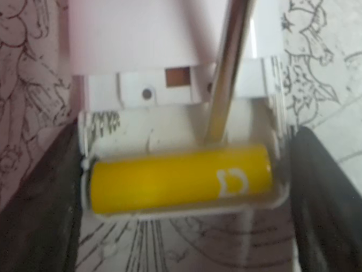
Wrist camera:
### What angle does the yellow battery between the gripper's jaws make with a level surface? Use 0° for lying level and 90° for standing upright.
1°.

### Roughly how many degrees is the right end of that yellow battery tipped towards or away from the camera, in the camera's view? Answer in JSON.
{"direction": "towards", "degrees": 4}

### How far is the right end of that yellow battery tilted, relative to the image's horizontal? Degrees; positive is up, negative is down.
7

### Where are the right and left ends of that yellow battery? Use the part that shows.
(271, 169) and (89, 191)

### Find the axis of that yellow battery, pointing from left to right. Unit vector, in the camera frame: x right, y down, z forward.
(0.99, -0.10, -0.06)

